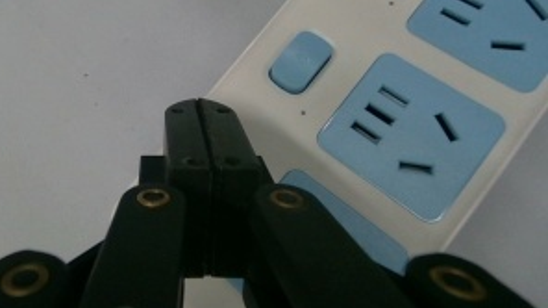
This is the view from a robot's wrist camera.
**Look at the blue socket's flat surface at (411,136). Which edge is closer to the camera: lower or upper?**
lower

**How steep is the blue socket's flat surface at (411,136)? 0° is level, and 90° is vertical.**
0 deg

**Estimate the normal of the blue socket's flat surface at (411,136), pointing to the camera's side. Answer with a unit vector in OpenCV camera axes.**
x=0.07, y=-0.19, z=-0.98

